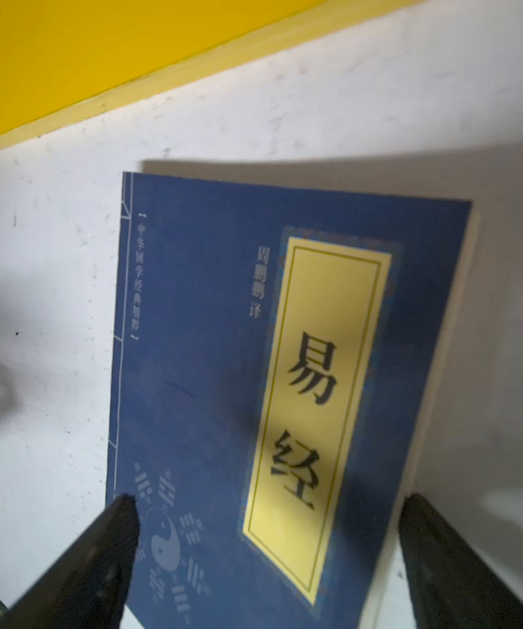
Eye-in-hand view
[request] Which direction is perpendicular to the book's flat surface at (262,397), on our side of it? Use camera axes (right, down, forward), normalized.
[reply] x=-0.58, y=0.11, z=-0.81
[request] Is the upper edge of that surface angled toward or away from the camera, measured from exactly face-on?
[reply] Toward.
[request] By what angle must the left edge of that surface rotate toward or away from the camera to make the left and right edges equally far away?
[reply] Turn it toward the camera by 37 degrees.
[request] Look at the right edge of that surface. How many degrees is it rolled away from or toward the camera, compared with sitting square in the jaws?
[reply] Toward by 35 degrees.
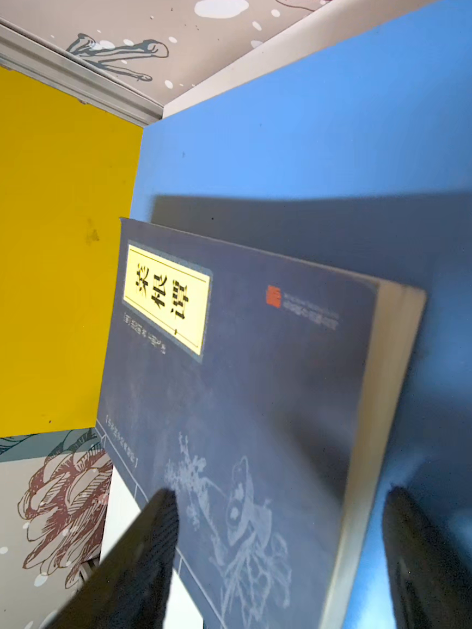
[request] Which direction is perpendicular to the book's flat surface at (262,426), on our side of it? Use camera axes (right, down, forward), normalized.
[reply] x=-0.82, y=-0.04, z=-0.57
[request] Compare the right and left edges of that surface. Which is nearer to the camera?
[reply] Right.
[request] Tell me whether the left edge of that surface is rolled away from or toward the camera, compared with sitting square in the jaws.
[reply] Away.
